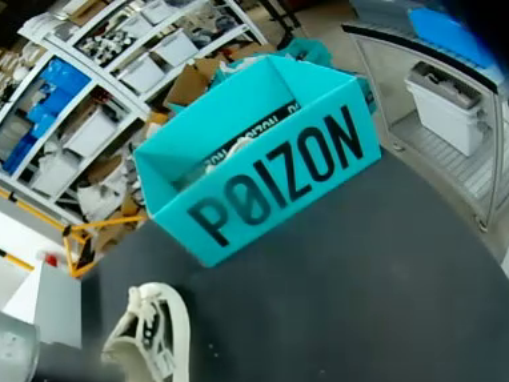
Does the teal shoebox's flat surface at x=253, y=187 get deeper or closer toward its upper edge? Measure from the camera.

closer

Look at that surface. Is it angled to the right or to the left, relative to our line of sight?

to the right

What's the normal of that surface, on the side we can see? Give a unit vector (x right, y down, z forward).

x=0.36, y=0.49, z=-0.80

